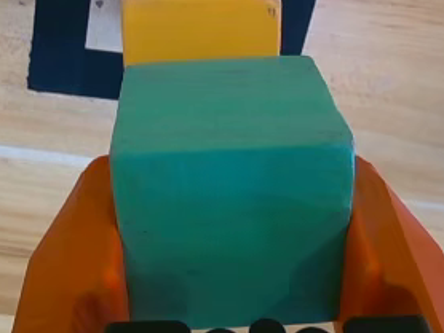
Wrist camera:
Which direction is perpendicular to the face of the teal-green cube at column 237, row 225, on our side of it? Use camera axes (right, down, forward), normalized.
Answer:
(0.08, 0.45, -0.89)
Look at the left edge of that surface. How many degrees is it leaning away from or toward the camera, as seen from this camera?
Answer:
7 degrees toward
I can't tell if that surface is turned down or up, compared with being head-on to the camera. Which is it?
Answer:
down
